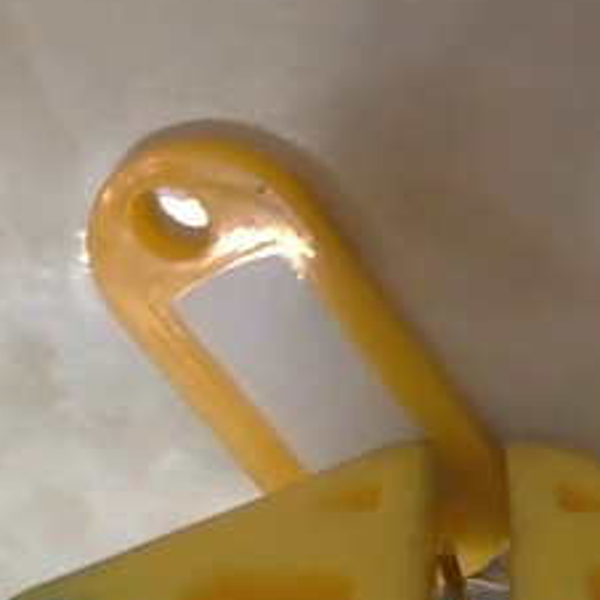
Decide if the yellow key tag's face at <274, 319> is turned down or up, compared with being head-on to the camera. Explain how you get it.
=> Normal (right, down, forward): x=-0.32, y=0.56, z=-0.77
Result: Down.
